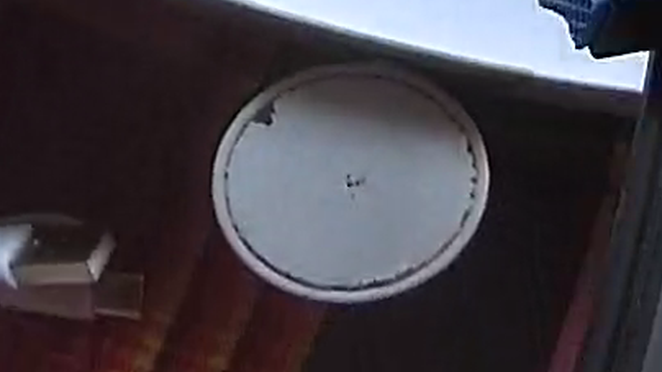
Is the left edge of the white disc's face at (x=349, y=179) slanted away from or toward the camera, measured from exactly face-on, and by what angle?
toward by 2°

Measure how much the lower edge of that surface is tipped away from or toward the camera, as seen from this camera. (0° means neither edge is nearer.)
away by 3°

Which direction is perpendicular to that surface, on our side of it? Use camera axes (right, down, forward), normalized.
(0.02, 0.07, -1.00)

